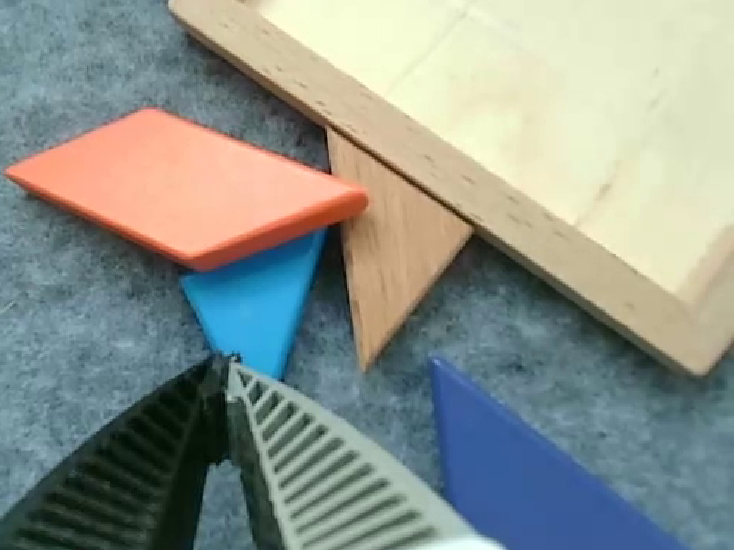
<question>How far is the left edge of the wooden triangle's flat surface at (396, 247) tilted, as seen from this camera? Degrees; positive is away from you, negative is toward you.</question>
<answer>-2</answer>
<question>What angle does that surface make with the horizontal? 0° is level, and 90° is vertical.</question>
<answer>1°</answer>
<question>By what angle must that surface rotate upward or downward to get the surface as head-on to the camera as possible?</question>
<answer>Turn it 7° down</answer>
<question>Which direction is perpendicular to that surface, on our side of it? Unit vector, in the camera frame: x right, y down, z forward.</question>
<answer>[-0.01, -0.08, -1.00]</answer>
